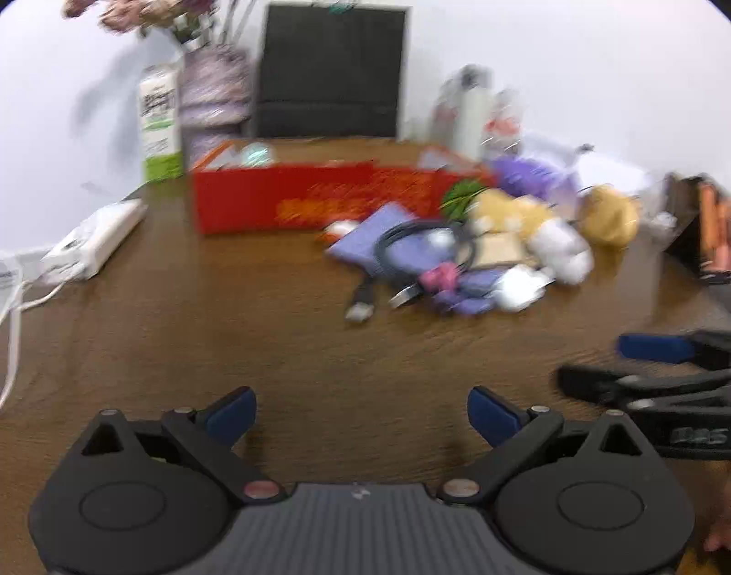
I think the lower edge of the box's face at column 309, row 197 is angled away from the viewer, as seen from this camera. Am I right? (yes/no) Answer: yes
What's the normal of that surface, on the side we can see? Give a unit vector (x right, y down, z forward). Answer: [0.21, 0.58, -0.79]
